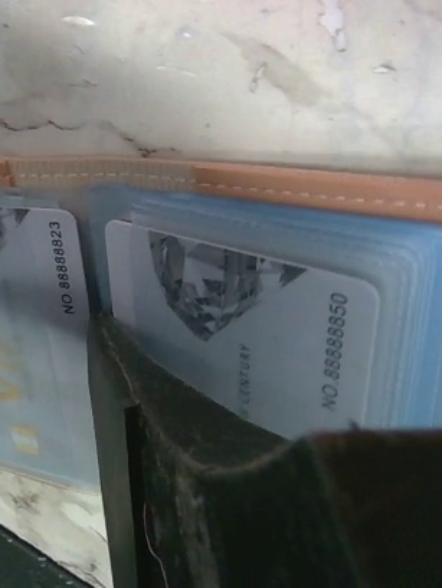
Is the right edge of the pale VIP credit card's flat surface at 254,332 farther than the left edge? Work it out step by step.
Normal (right, down, forward): [-0.38, 0.51, -0.78]
Result: No

